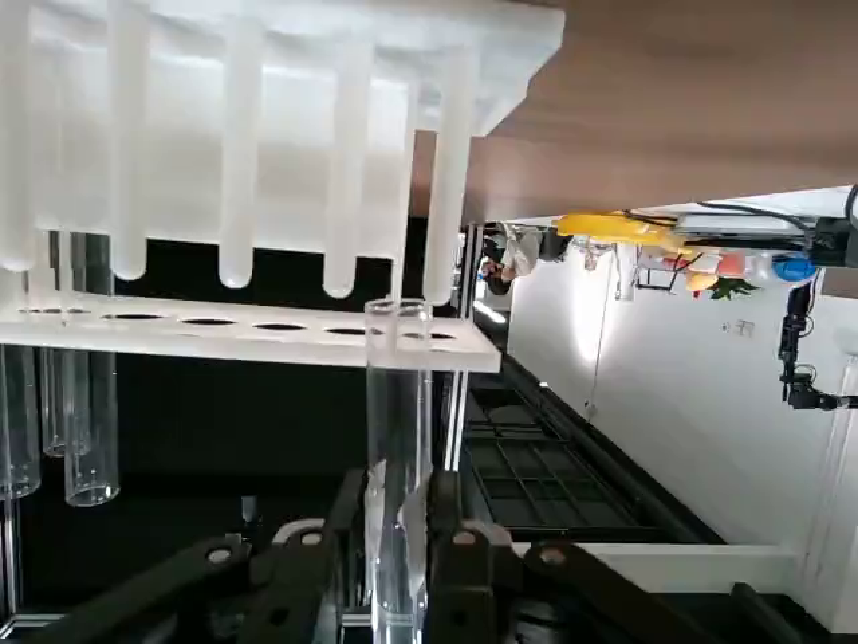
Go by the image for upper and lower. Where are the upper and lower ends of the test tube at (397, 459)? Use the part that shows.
(399, 299) and (394, 643)
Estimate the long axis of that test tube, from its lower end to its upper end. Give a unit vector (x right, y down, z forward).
(0.02, -1.00, -0.06)
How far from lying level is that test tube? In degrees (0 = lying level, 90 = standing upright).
84°
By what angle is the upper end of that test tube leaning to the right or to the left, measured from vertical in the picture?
1° to the right
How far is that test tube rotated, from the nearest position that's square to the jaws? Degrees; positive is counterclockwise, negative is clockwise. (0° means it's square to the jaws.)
-1
